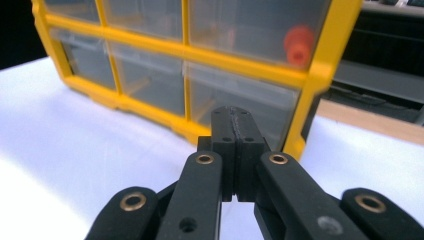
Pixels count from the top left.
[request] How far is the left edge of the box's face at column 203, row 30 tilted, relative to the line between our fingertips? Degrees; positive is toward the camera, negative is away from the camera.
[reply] -30
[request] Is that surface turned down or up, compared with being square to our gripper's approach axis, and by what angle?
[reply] Down by 15 deg
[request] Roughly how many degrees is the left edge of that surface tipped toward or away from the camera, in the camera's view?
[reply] Away from the camera by 32 deg
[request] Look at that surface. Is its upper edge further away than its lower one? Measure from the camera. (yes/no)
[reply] No
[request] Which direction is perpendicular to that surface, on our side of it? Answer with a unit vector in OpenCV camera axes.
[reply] (-0.49, 0.47, -0.73)
